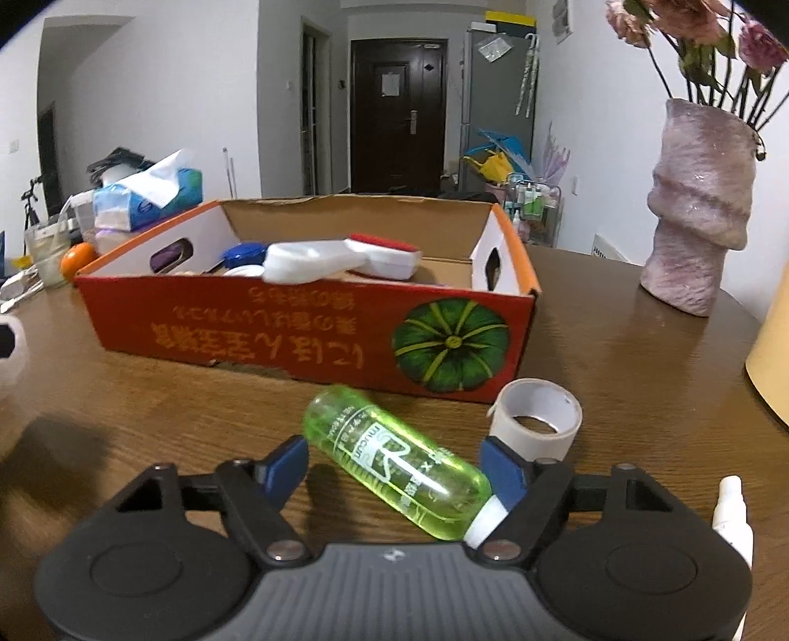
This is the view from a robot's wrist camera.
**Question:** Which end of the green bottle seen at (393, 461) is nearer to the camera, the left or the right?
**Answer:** the right end

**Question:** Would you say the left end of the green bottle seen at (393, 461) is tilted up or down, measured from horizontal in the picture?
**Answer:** up

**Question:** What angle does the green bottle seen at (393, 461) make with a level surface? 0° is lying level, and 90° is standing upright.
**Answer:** 1 degree

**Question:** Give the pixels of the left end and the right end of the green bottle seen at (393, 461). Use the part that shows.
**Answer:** (312, 400) and (476, 519)

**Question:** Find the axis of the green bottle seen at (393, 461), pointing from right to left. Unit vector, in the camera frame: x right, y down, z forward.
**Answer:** (-0.75, -0.37, 0.55)

